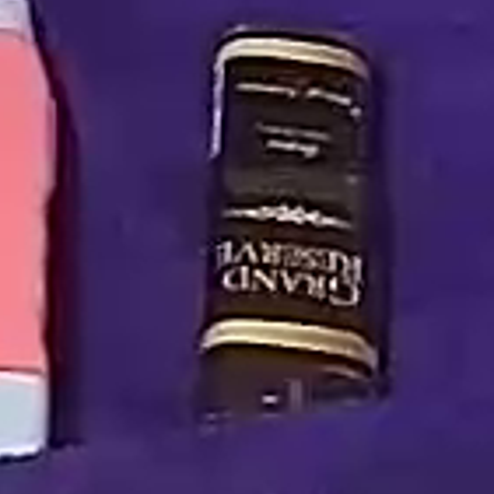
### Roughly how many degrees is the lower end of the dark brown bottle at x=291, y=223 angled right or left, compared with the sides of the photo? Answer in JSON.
{"direction": "right", "degrees": 2}

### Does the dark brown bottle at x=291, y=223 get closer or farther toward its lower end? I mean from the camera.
closer

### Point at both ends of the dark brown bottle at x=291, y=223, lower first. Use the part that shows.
x=297, y=414 and x=282, y=32

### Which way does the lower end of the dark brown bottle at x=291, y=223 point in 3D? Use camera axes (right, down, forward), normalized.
x=0.01, y=0.73, z=-0.68

